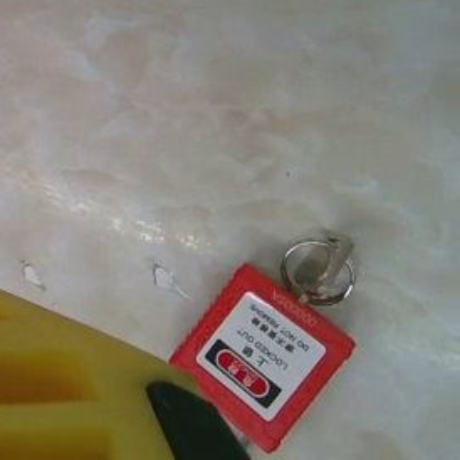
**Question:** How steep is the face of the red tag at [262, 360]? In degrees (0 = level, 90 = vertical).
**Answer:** 2°

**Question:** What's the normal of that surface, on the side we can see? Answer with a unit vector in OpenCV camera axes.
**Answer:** [-0.04, 0.00, -1.00]

